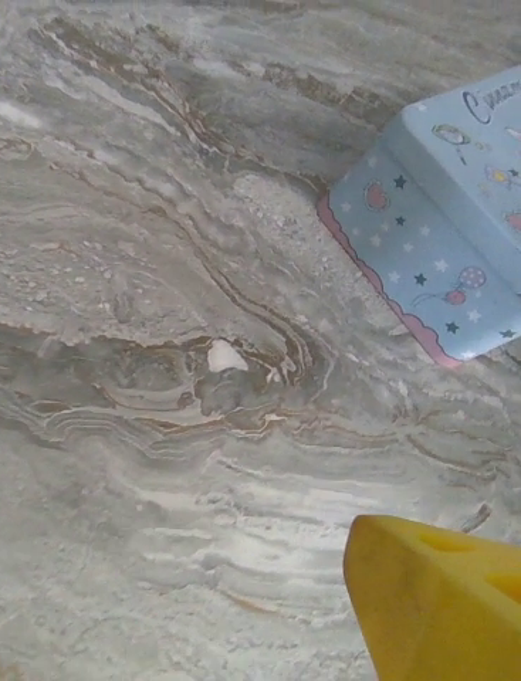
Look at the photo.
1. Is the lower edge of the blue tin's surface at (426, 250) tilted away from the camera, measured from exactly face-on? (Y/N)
Y
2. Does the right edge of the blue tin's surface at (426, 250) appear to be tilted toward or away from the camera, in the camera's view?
toward the camera
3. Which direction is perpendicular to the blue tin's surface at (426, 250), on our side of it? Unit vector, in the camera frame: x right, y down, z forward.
(-0.68, 0.40, -0.62)
